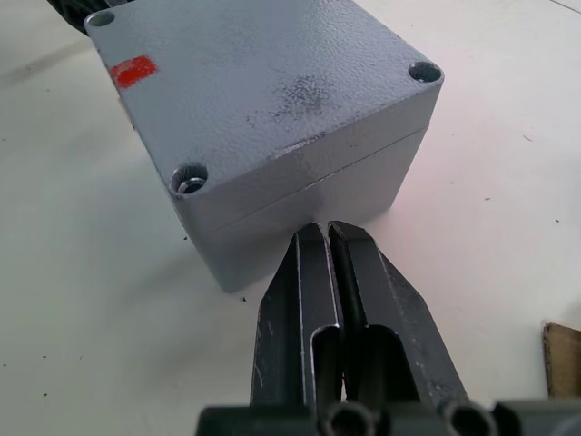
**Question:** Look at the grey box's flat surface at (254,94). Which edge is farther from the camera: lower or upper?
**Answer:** upper

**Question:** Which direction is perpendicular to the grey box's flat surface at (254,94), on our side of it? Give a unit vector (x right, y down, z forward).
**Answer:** (-0.05, -0.51, -0.86)

